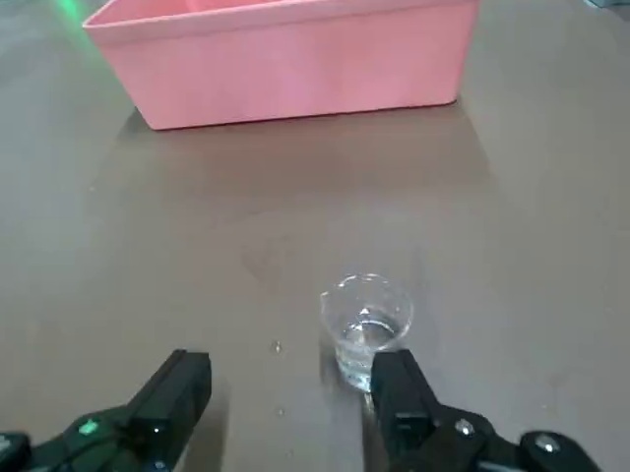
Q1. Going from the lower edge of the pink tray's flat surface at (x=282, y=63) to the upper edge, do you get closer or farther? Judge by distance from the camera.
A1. closer

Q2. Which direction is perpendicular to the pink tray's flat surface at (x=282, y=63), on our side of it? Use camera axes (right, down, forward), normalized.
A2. (-0.04, 0.80, -0.60)

